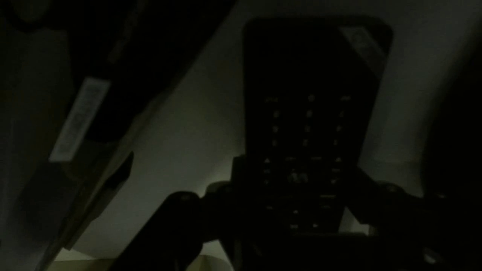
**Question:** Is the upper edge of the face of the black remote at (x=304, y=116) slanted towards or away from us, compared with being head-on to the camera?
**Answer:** towards

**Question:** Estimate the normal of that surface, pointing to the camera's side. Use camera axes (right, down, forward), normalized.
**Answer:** (-0.03, 0.53, -0.85)

